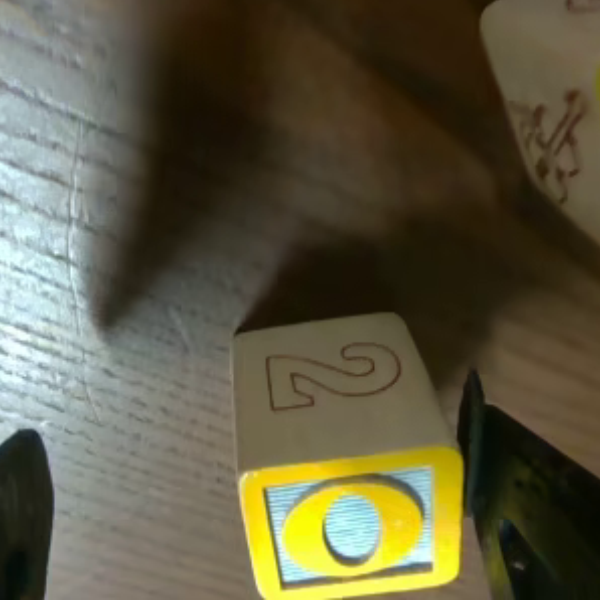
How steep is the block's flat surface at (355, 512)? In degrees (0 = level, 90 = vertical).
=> 3°
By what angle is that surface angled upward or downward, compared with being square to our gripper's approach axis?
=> Downward by 3°
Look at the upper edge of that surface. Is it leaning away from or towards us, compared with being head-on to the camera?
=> Towards us
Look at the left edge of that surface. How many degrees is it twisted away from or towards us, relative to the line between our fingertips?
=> 0°
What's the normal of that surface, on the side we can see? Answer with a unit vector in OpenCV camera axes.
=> [0.07, 0.55, -0.83]
